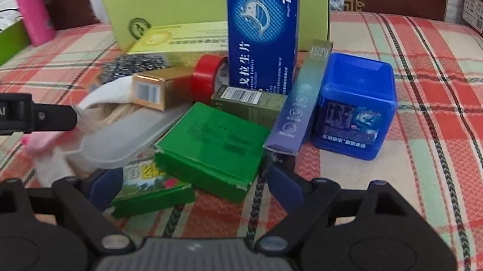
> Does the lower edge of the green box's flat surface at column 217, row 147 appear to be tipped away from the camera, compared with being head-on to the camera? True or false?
False
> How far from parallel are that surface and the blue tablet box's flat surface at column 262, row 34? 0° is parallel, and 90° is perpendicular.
89°
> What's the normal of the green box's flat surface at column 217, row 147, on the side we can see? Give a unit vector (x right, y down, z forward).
(0.19, -0.73, -0.65)
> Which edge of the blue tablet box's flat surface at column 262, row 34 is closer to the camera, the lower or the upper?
Upper
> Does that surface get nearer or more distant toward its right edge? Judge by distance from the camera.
Nearer
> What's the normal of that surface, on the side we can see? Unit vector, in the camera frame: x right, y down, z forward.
(-0.36, 0.55, -0.75)
